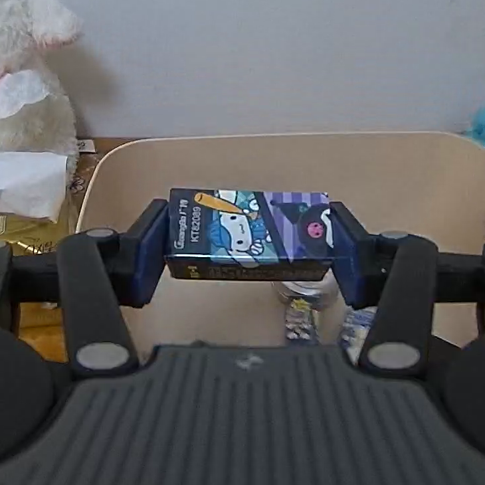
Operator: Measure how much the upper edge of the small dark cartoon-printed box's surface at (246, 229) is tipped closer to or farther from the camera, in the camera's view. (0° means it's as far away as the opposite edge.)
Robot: 30 deg farther from the camera
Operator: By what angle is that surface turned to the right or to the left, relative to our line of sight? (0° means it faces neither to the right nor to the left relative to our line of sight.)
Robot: 3 deg to the right
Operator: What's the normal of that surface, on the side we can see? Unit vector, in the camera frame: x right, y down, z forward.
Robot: (0.04, -0.47, -0.88)
